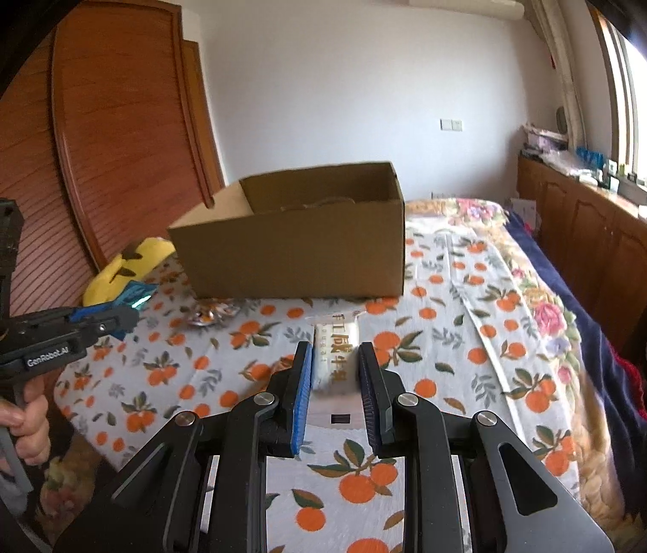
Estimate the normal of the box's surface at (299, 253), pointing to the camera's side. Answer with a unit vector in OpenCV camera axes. (-0.16, 0.61, -0.78)
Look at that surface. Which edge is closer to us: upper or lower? the upper edge
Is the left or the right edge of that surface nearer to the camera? the right edge
